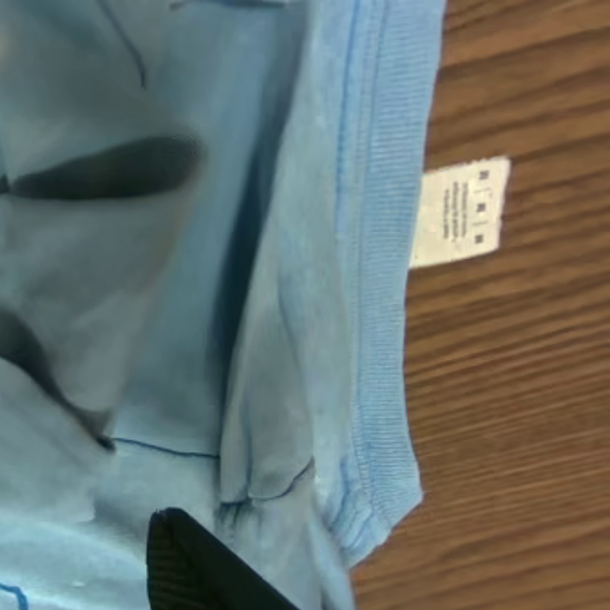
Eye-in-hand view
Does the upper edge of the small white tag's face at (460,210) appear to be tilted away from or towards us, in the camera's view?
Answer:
towards
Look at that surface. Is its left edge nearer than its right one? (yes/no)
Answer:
yes
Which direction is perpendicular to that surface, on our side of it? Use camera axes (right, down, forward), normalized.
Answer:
[0.37, 0.39, -0.85]
